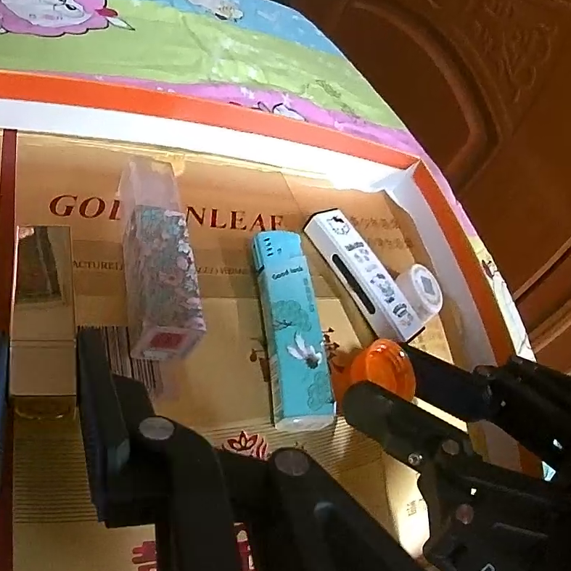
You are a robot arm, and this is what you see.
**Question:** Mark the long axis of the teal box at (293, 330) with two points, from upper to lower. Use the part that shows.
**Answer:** (273, 229) and (305, 431)

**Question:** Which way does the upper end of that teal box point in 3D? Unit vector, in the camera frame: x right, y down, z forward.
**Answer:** [-0.19, -0.84, 0.50]

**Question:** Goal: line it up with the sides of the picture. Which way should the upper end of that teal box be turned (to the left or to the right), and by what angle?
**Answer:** turn it to the right by 9 degrees

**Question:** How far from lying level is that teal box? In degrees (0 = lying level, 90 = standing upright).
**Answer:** 1 degree

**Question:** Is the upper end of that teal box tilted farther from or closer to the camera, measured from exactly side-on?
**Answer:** farther from the camera

